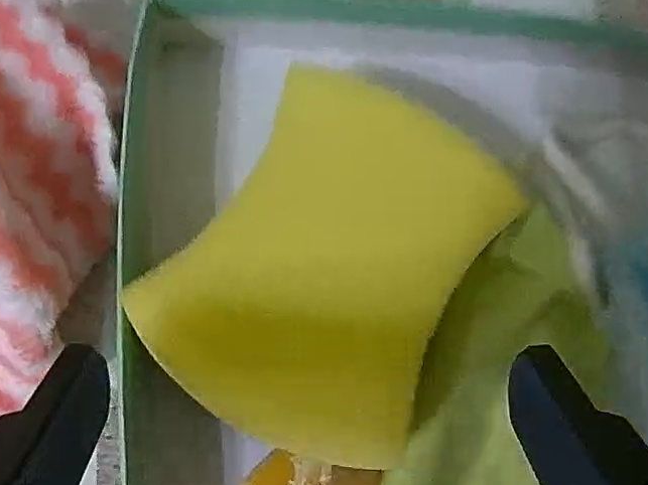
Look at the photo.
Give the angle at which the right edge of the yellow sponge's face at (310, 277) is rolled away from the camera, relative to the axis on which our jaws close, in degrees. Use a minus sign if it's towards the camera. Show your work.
Normal (right, down, forward): (0.07, -0.31, -0.95)
Line between the fingertips: (1.00, 0.00, 0.05)
Result: 2
